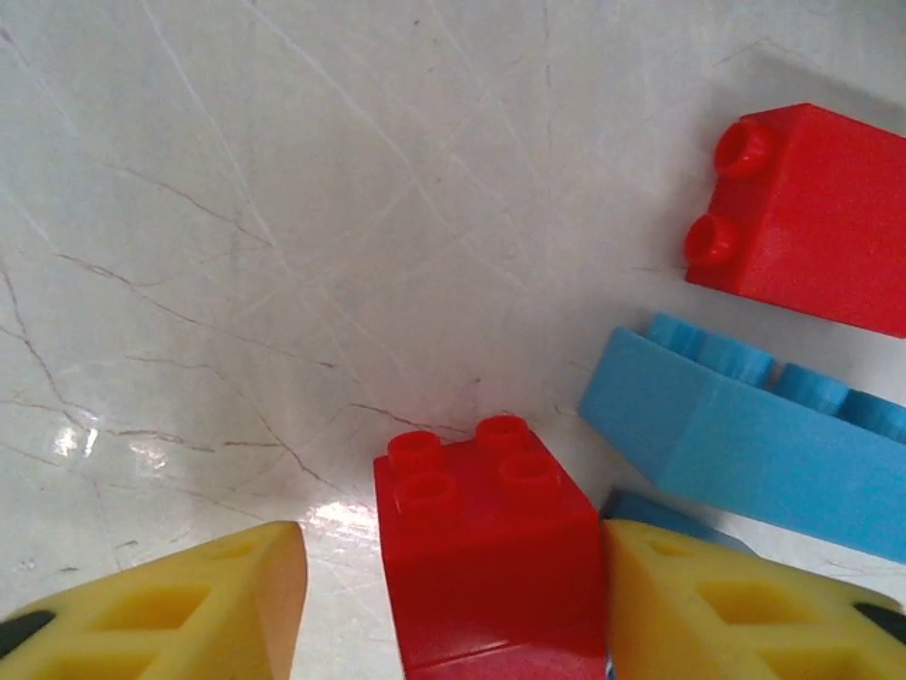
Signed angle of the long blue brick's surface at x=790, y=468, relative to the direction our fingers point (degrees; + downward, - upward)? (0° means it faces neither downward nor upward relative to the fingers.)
-10
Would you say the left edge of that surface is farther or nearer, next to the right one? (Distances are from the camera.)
Nearer
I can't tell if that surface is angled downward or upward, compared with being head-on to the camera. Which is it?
Down
